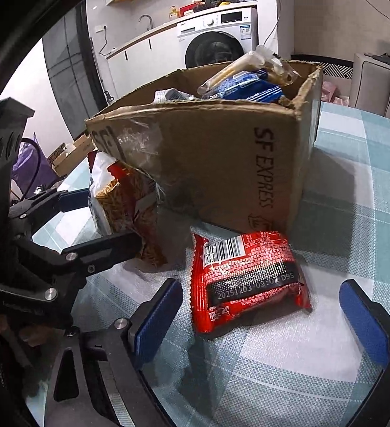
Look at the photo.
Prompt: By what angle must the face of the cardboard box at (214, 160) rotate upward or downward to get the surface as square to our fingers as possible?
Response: turn it 40° upward

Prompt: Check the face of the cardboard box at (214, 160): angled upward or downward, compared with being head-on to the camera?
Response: downward

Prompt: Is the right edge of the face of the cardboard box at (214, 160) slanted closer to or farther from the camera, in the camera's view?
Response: closer to the camera

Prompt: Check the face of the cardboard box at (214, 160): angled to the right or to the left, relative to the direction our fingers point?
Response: to the left

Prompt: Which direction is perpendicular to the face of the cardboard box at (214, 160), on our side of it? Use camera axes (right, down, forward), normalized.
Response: [-0.52, 0.73, -0.44]

